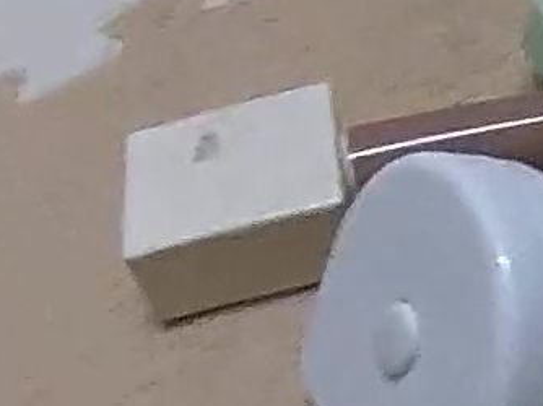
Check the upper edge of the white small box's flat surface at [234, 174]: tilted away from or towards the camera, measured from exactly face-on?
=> Away
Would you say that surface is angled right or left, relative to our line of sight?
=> Left
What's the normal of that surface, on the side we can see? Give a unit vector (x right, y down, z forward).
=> x=-0.25, y=-0.61, z=-0.75
